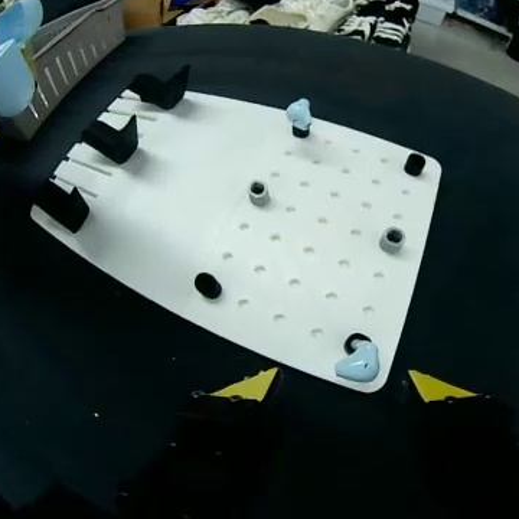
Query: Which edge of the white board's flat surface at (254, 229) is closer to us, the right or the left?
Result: the right edge
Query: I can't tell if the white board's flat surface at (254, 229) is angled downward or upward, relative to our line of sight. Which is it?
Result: up
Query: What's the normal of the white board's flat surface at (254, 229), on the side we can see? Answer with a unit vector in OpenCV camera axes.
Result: (-0.14, -0.39, -0.91)
